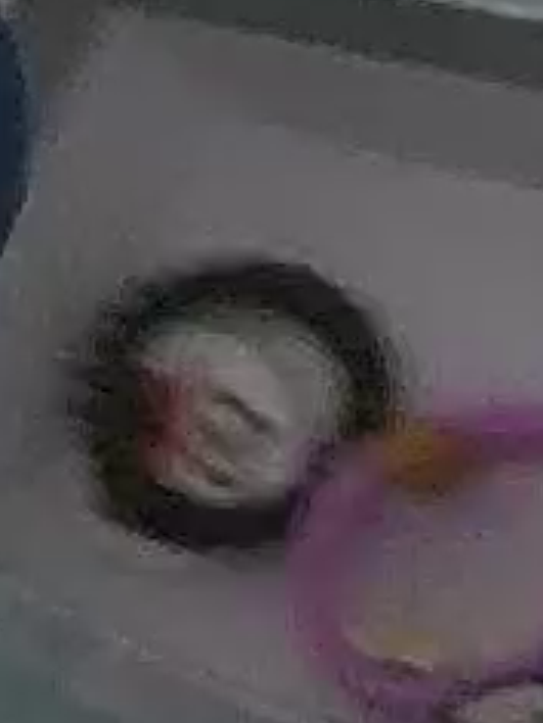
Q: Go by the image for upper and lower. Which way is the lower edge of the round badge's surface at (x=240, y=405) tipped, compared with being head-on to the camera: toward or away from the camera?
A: toward
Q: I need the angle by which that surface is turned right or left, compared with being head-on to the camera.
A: 25 deg left
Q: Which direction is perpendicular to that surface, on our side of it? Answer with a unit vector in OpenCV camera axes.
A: x=-0.38, y=-0.32, z=-0.87
